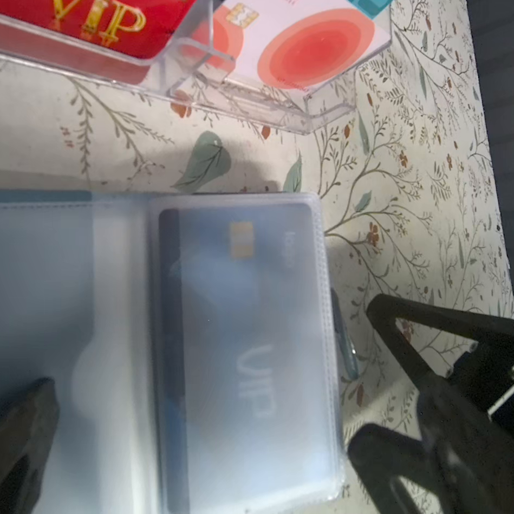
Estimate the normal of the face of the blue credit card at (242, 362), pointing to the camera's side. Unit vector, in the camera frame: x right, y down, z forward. x=0.43, y=0.00, z=-0.90
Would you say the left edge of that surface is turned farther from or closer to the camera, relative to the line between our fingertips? Closer
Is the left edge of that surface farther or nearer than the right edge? Nearer
